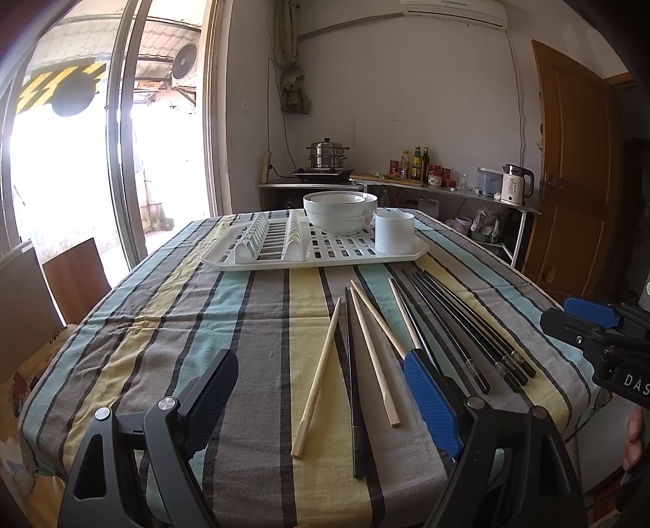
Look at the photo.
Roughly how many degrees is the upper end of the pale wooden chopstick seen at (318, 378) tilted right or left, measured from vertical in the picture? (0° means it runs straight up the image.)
right by 16°
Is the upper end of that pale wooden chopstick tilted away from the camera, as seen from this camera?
yes
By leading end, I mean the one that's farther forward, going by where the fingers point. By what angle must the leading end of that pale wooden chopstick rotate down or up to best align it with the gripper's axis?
turn it down by 14°
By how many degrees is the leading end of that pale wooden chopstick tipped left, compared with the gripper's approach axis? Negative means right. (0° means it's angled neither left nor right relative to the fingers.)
-12
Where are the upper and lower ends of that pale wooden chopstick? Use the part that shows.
(340, 297) and (294, 457)
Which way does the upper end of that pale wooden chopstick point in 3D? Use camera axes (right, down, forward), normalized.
[0.19, -0.40, 0.90]
